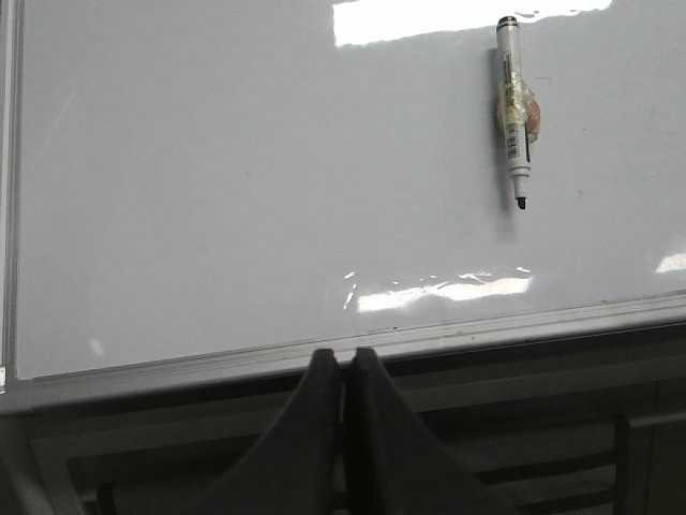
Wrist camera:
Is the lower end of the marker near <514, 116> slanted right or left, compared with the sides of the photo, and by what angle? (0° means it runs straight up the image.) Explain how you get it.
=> Ends: lower <522, 208>; upper <506, 16>
Result: 5 deg right
